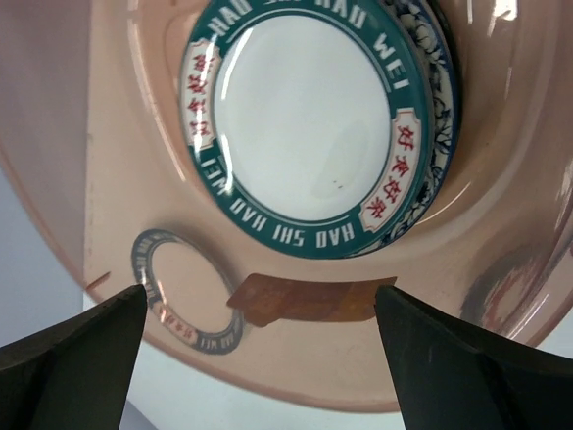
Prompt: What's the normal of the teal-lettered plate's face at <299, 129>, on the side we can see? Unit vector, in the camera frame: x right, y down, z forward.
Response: (-0.48, 0.40, -0.78)

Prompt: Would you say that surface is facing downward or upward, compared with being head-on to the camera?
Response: downward

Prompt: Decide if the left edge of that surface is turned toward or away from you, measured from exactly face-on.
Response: away from me

